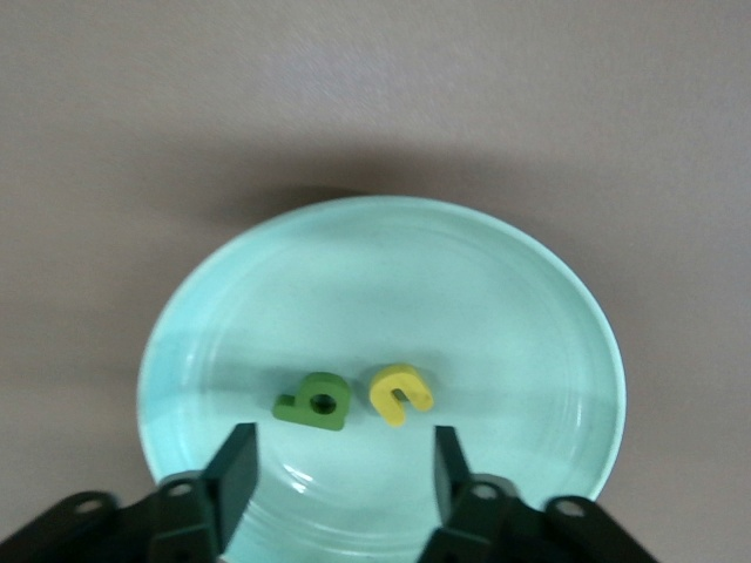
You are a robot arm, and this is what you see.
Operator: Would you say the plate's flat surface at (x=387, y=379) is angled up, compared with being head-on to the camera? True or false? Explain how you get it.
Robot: Normal (right, down, forward): x=0.01, y=0.29, z=-0.96
Result: False
